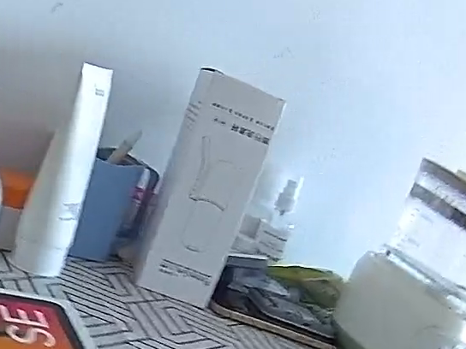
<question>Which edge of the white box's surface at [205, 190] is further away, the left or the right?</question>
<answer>Right</answer>
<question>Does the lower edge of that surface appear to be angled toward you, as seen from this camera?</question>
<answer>No</answer>
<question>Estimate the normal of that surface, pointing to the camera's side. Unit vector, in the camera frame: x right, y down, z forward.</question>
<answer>x=0.20, y=0.19, z=-0.96</answer>
